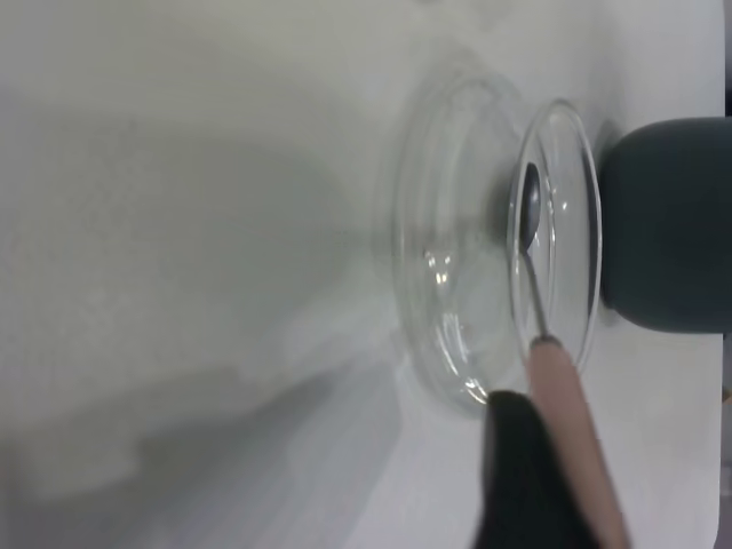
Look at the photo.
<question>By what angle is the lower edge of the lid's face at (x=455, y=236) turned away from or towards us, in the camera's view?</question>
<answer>Towards us by 3°.</answer>
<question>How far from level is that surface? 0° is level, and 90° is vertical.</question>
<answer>1°.</answer>
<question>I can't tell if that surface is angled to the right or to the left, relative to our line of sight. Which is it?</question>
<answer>To the right.</answer>
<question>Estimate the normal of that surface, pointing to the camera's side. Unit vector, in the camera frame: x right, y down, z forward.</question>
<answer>(0.84, 0.00, -0.54)</answer>
